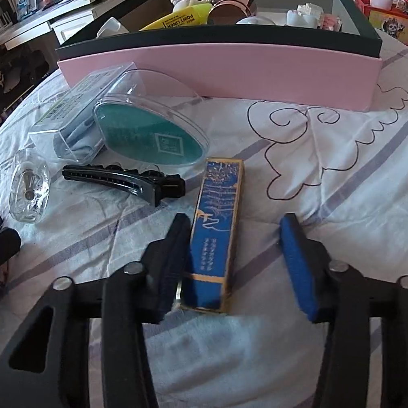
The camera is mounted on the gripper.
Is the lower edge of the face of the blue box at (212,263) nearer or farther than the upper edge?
Nearer.
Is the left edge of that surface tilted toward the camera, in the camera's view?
Nope.
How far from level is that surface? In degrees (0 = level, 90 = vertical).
4 degrees.
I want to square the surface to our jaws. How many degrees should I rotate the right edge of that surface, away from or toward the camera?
Turn it 4 degrees away from the camera.
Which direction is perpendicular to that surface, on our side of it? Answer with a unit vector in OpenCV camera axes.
x=-0.17, y=-0.44, z=-0.88
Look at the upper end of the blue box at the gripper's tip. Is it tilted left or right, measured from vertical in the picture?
Right.
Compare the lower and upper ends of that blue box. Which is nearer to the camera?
Lower.
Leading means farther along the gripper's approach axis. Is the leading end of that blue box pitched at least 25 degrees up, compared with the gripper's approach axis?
Yep.
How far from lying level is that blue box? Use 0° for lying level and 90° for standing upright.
2 degrees.
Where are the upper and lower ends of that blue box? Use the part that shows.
(228,157) and (201,310)
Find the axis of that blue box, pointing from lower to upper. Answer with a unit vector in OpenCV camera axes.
x=0.19, y=-0.88, z=0.43
